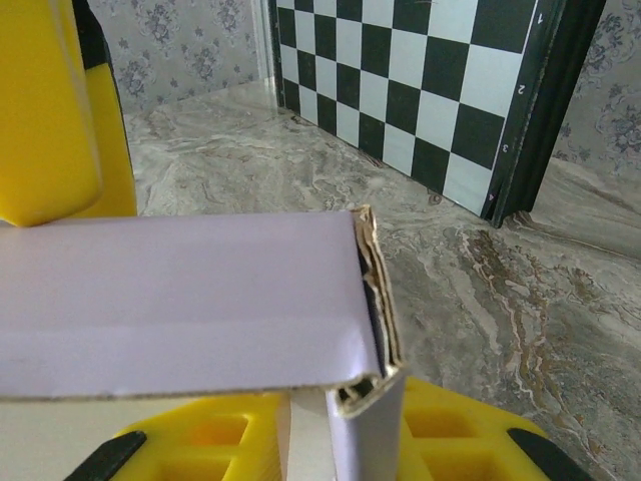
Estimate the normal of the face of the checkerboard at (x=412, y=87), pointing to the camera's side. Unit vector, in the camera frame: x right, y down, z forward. [-0.83, 0.36, -0.42]
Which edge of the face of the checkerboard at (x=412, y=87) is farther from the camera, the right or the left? left
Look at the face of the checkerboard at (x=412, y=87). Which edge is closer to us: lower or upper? upper
